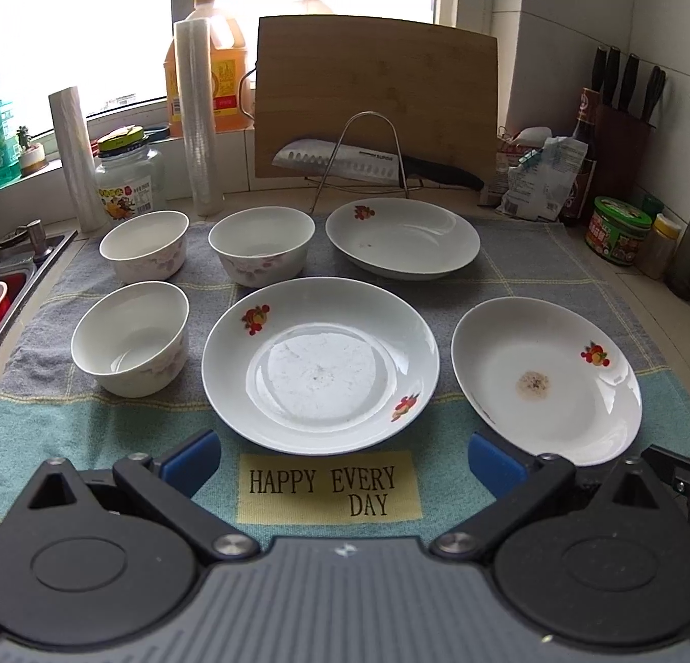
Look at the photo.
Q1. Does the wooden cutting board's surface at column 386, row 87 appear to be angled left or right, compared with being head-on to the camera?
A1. right

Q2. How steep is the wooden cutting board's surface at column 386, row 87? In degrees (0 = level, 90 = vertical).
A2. 71°

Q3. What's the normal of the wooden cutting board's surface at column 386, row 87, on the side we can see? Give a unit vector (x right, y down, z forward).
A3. [0.09, 0.41, -0.91]

